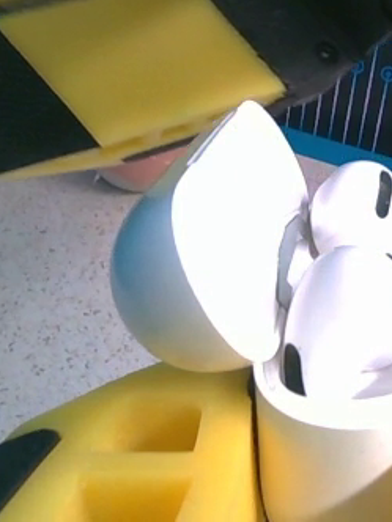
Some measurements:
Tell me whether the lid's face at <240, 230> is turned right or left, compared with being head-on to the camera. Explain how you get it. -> Normal (right, down, forward): [0.79, -0.33, -0.52]
Result: right
